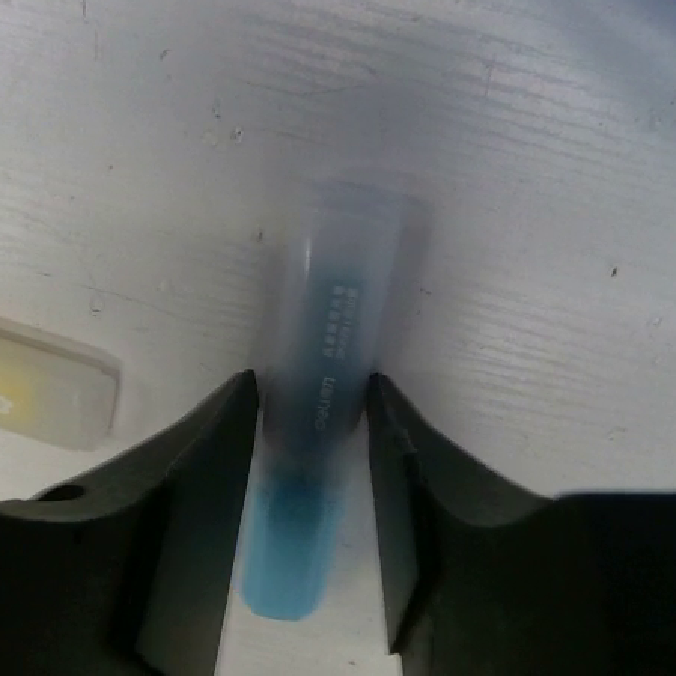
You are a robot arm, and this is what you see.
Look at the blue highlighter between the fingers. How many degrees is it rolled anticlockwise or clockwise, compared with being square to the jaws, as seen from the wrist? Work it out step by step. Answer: Ends: upper [359, 185]; lower [273, 618]
Axis, lower to upper (right, down, forward): [0.19, -0.91, -0.37]
Fingers: [0.01, -0.79, 0.61]
Result: 12° clockwise
